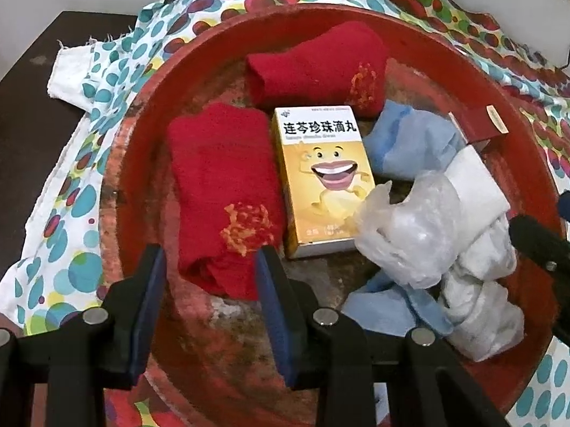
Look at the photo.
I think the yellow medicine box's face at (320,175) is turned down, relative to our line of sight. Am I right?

Nope

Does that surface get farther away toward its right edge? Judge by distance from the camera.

Yep

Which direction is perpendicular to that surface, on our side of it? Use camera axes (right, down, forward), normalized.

(0.16, -0.35, -0.92)

